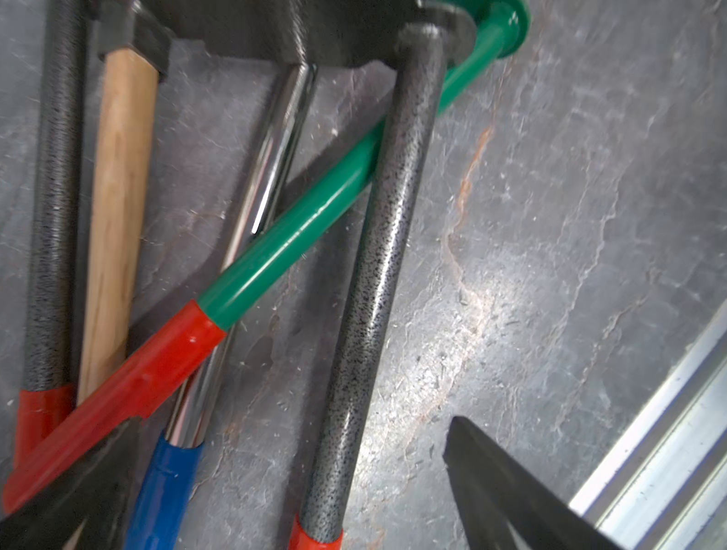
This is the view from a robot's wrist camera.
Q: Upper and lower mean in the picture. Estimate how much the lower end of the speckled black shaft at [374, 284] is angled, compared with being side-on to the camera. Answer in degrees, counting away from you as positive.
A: 3
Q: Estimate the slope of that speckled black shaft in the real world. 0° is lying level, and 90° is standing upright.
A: 7°.
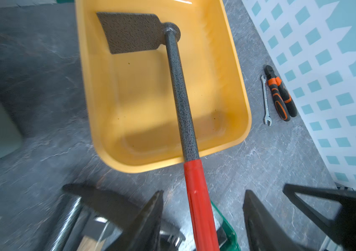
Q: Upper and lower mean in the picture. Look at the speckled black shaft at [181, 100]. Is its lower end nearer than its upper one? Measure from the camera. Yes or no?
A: Yes.
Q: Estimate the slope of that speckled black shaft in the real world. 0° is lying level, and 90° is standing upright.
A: 10°.
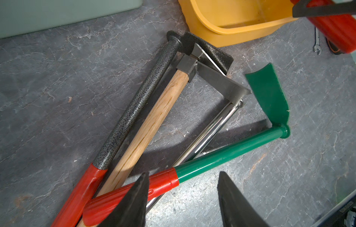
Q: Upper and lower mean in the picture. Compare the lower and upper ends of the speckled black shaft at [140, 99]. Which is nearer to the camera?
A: Lower.
